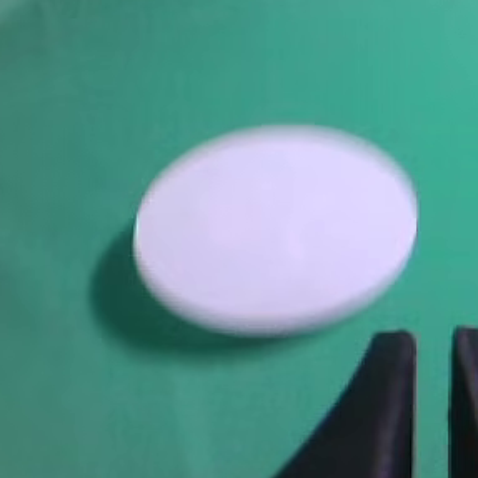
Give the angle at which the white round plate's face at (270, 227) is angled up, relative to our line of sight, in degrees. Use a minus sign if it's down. 47
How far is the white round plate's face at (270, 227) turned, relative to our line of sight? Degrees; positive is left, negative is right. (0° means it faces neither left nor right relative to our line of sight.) 9
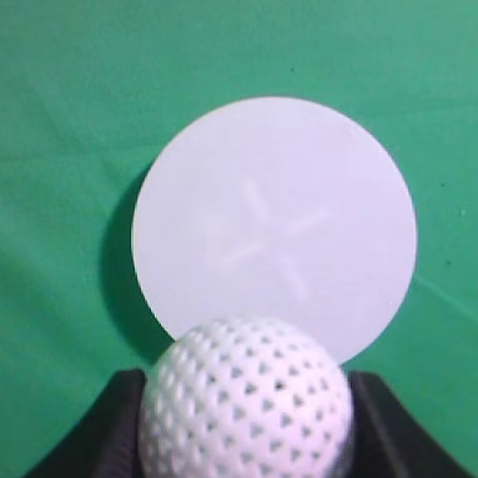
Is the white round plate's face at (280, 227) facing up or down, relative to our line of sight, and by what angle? 5° up.
